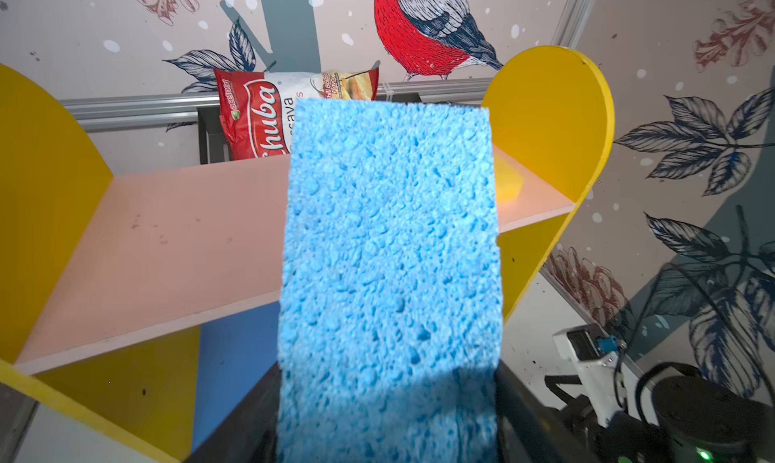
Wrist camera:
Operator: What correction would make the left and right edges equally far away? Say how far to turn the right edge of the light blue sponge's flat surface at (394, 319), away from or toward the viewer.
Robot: Turn it toward the viewer by 5 degrees
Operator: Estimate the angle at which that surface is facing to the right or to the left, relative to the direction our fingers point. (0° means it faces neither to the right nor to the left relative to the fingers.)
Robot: Right by 3 degrees
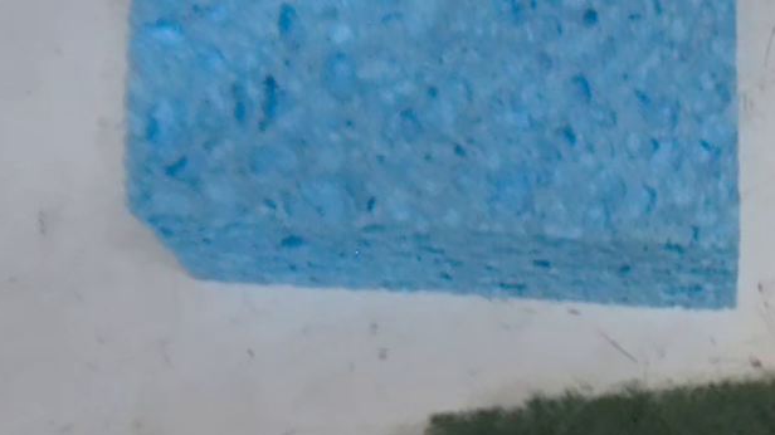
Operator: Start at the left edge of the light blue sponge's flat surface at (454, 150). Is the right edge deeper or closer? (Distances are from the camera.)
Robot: Closer
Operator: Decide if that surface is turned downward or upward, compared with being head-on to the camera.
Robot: Up
